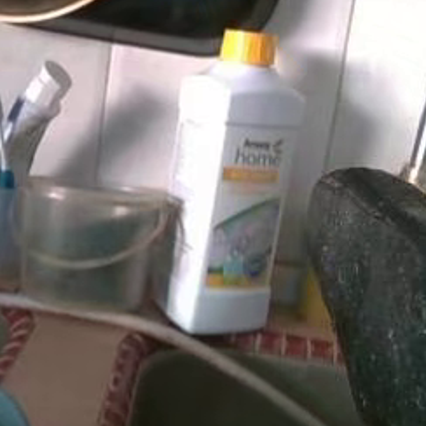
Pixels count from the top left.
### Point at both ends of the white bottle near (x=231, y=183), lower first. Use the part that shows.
(x=217, y=336) and (x=245, y=32)

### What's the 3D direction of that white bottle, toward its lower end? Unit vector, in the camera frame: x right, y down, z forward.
x=-0.10, y=0.98, z=0.18

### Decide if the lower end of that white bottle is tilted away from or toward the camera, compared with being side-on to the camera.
Away

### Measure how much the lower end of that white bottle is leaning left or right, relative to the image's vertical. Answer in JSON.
{"direction": "left", "degrees": 5}

